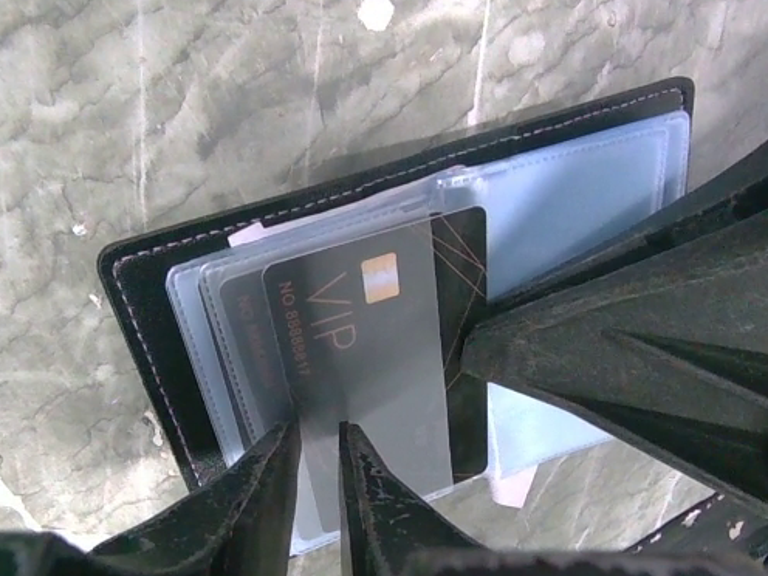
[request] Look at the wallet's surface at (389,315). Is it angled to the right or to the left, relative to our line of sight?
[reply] To the right
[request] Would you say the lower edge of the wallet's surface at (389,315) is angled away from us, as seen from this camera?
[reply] Yes
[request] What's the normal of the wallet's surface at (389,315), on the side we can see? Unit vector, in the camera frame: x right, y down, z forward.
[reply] [0.44, 0.31, -0.84]
